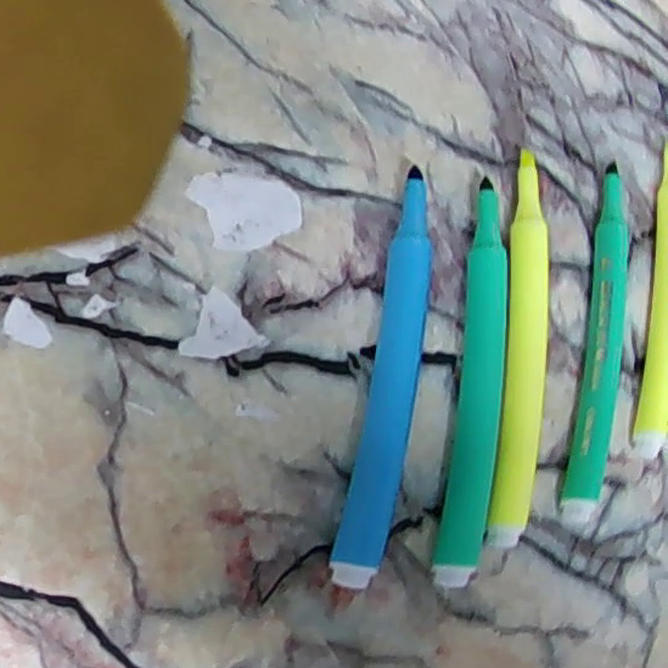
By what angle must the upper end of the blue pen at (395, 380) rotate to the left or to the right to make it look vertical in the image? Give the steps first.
Ends: upper (414, 167); lower (347, 588)
Result: turn it 9° left

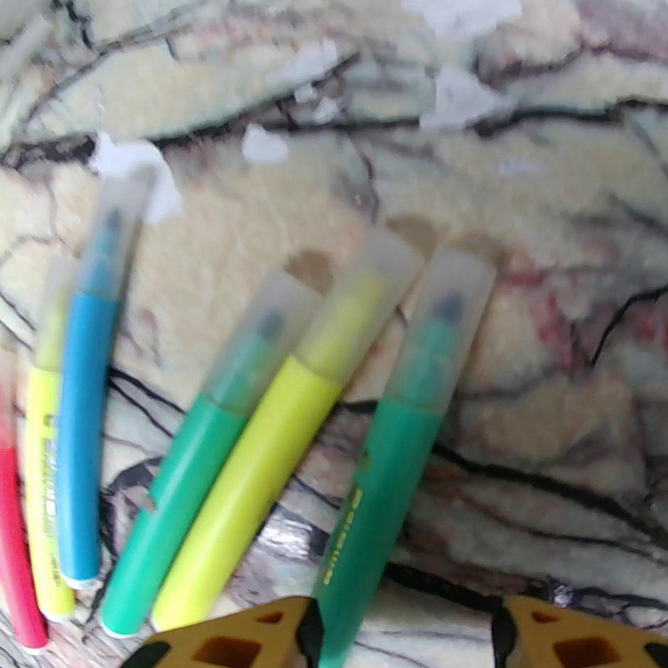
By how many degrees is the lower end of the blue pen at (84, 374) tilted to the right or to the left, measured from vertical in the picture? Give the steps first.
Ends: lower (83, 589); upper (133, 162)
Result: 7° left

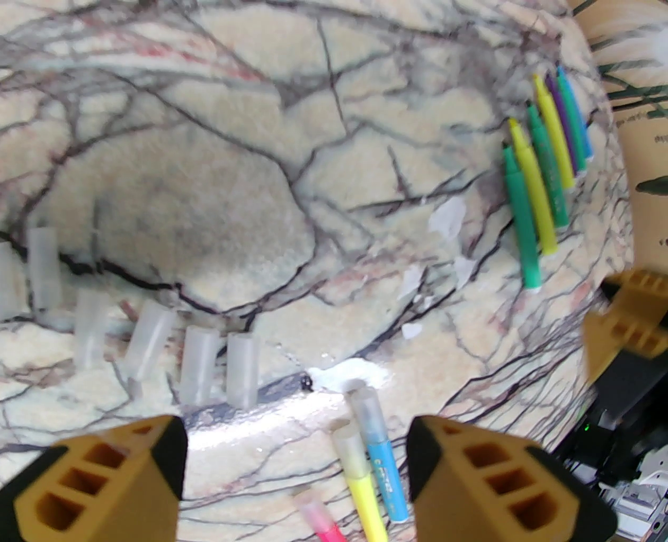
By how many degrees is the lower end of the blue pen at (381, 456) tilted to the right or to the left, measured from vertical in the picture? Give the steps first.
Ends: lower (401, 522); upper (361, 388)
Result: 17° right

